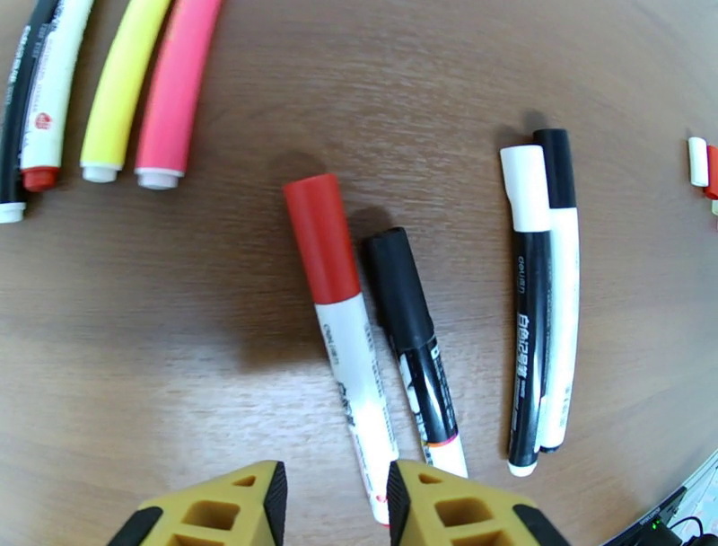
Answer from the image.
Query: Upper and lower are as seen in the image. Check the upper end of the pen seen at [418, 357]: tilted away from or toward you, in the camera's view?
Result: toward
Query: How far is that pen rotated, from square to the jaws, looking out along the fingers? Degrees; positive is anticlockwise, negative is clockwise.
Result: 20
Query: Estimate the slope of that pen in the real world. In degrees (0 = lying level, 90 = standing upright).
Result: 2°
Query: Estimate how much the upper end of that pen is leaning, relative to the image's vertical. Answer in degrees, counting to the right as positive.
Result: -17
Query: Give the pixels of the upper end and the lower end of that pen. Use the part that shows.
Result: [378, 233] and [452, 480]
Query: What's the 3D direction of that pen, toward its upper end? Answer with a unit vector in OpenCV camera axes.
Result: [-0.32, -0.93, -0.18]
